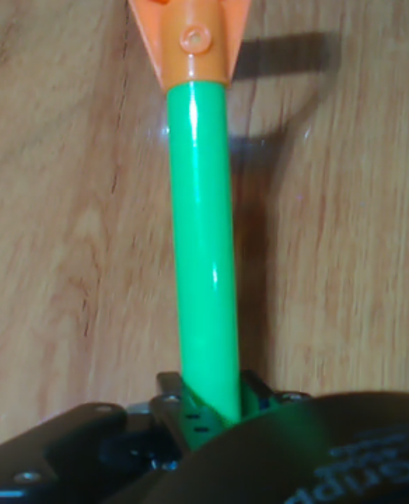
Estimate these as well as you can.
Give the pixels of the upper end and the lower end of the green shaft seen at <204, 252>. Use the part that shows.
<194, 82> and <214, 423>
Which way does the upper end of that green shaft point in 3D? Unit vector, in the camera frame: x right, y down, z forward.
(-0.06, -1.00, 0.04)
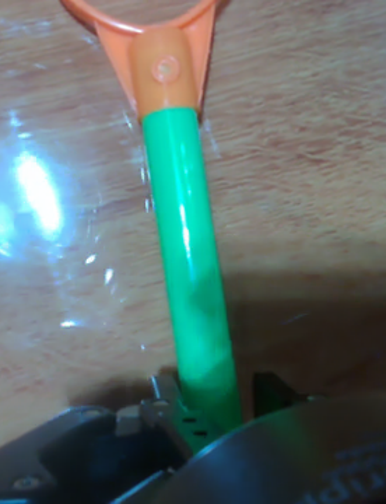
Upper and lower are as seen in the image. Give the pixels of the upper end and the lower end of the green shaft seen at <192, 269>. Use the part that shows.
<166, 109> and <219, 432>
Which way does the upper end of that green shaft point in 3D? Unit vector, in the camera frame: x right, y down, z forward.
(-0.16, -0.98, 0.09)
